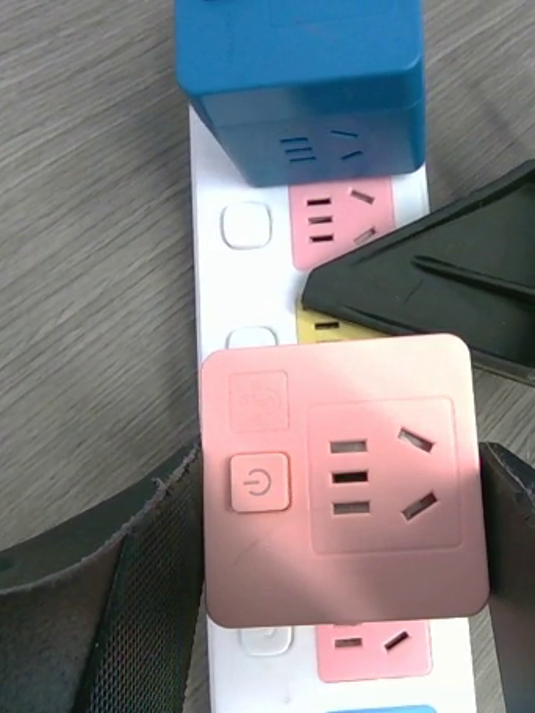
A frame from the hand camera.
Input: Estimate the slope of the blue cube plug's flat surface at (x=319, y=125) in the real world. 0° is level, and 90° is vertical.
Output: 90 degrees
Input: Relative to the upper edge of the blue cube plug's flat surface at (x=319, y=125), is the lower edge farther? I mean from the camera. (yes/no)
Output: yes
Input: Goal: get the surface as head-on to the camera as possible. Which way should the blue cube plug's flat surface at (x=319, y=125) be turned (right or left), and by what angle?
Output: turn it 6 degrees left
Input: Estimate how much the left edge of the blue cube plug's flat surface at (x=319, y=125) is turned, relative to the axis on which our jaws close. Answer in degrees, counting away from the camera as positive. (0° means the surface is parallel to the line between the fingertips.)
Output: -4
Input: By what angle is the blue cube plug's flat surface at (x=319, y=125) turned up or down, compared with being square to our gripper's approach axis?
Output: 31 degrees down
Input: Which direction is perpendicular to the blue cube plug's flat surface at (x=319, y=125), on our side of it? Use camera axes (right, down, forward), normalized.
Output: x=0.05, y=0.98, z=-0.20
